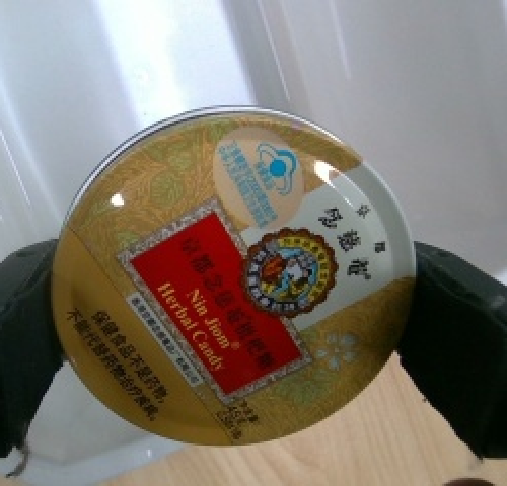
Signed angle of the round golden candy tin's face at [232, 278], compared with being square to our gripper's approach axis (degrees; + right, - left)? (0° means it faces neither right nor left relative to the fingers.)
2

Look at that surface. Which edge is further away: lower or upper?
the lower edge

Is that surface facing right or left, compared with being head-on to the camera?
right

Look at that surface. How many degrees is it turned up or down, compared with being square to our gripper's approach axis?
up by 2°

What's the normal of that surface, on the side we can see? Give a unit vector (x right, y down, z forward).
[0.18, 0.28, -0.94]

